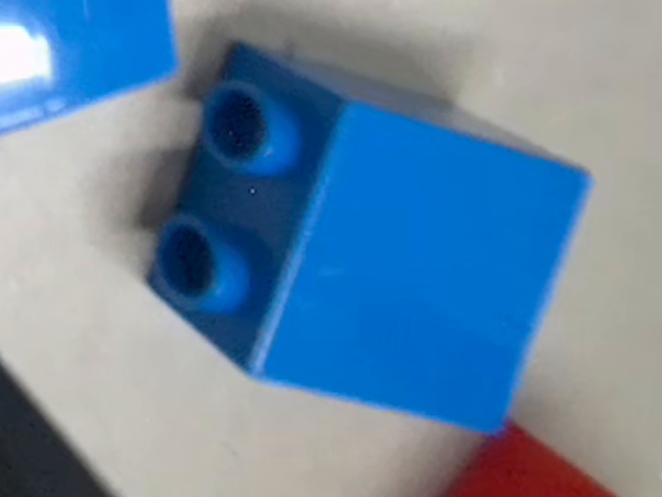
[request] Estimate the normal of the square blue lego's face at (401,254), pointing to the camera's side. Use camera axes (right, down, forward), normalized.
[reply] (0.67, 0.43, -0.60)
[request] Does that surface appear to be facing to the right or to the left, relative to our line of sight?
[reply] right
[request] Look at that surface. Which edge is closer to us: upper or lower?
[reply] upper
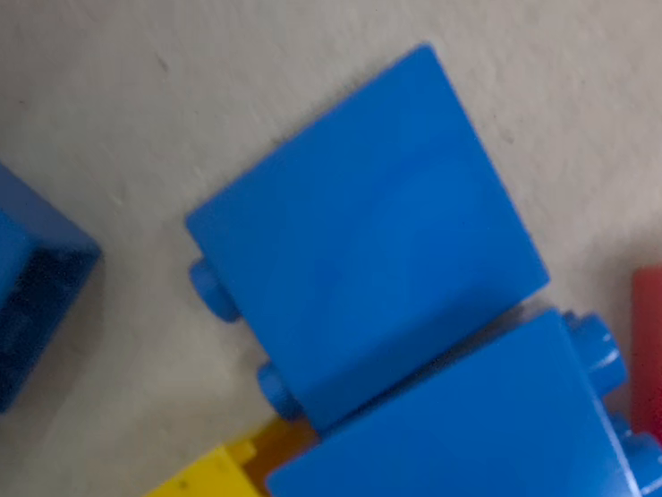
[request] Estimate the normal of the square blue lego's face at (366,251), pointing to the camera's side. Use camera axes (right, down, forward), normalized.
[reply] (-0.23, -0.05, -0.97)
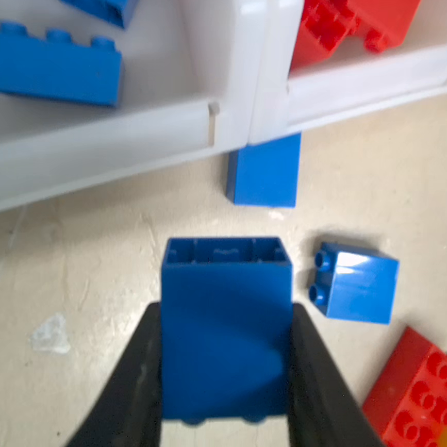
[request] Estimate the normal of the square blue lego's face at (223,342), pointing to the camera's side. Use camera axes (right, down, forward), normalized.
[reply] (0.02, 0.26, -0.96)
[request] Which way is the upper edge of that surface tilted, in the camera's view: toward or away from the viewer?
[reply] toward
